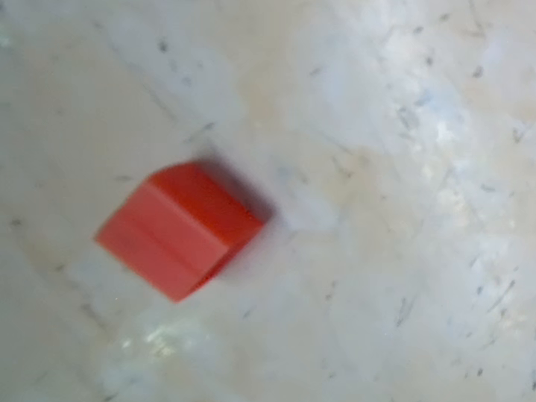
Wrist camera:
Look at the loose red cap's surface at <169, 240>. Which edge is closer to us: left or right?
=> Right
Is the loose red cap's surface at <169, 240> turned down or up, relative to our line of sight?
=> Down
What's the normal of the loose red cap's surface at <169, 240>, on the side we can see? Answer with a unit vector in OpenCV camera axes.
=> (-0.57, 0.33, -0.75)
